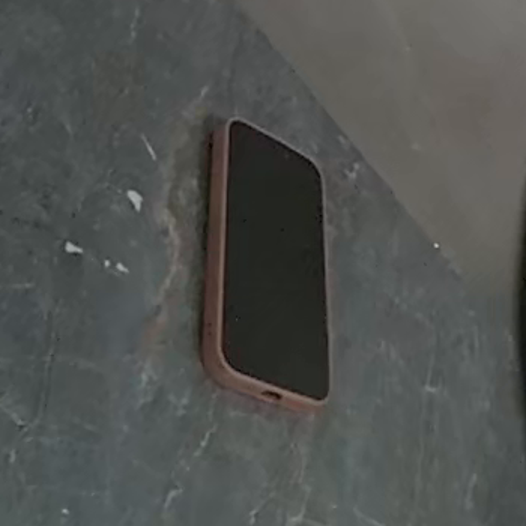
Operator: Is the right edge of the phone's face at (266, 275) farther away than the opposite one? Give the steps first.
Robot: Normal (right, down, forward): [0.67, -0.46, -0.58]
Result: yes
